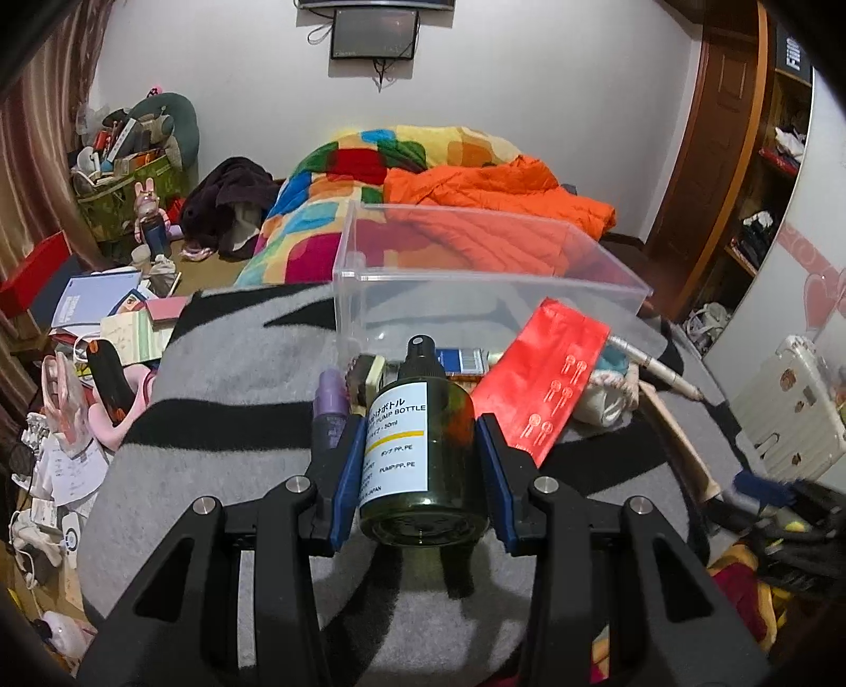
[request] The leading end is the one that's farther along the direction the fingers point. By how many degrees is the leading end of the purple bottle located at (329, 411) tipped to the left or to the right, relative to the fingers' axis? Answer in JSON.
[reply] {"direction": "left", "degrees": 8}
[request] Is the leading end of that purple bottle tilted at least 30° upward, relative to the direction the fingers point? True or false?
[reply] False
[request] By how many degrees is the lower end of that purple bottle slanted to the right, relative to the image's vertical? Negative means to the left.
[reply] -7
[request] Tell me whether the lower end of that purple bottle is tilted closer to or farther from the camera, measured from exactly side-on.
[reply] Closer
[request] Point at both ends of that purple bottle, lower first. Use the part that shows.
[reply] (324, 455) and (335, 368)
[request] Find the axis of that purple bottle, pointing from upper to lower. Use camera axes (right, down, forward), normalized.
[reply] x=0.13, y=0.53, z=-0.84
